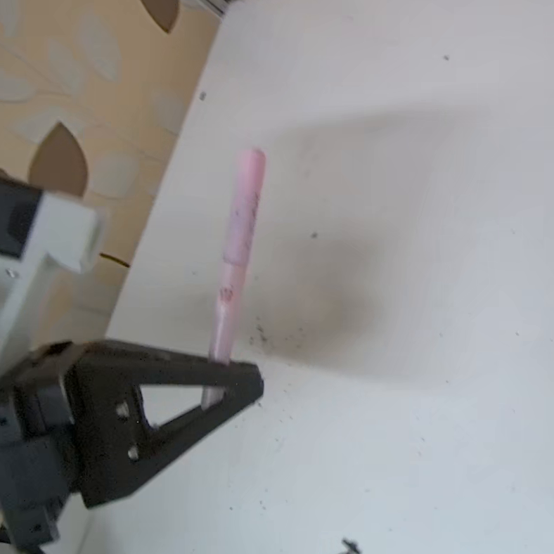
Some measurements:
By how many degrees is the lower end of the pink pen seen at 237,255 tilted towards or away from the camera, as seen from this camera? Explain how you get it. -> Ends: lower 219,362; upper 254,148
Axis, upper to lower (right, down, forward): x=-0.17, y=0.98, z=0.04
Result: away by 1 degree
